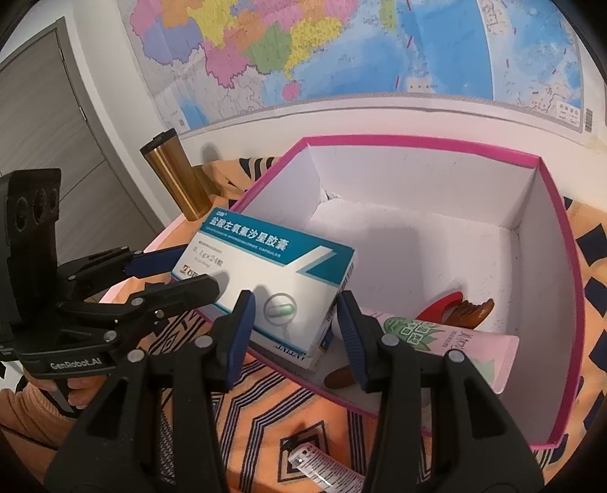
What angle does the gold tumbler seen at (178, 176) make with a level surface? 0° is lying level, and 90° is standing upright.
85°

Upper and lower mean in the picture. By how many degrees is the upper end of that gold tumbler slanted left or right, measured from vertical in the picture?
Left by 29°

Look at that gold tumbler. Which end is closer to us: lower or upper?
Upper

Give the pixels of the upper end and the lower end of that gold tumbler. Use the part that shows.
(156, 135) and (202, 216)

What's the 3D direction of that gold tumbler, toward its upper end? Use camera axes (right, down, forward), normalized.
[-0.23, -0.67, -0.71]

